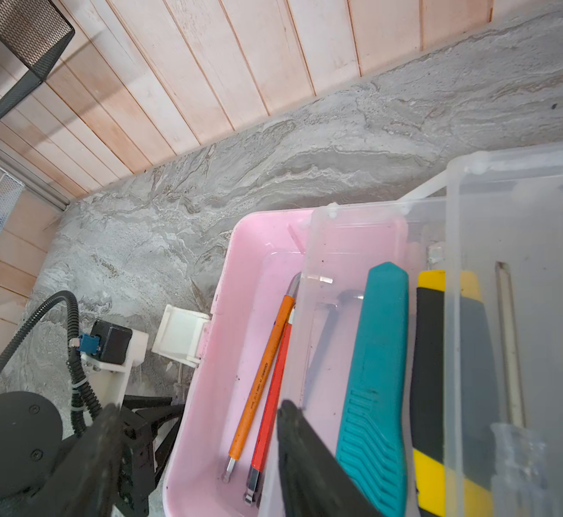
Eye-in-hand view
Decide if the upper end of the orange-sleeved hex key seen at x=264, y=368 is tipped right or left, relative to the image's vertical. Right.
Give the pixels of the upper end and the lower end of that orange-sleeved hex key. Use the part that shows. x=297, y=272 and x=224, y=481
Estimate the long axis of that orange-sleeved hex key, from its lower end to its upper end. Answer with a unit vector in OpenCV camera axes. (0.33, -0.89, 0.32)
